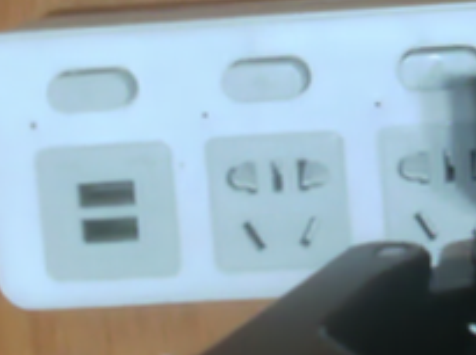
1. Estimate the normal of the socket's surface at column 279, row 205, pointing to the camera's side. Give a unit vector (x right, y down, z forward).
[-0.28, 0.31, -0.91]
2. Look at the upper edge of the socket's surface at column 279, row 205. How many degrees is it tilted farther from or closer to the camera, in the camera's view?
20° closer to the camera
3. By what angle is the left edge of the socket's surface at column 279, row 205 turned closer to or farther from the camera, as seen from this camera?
15° farther from the camera
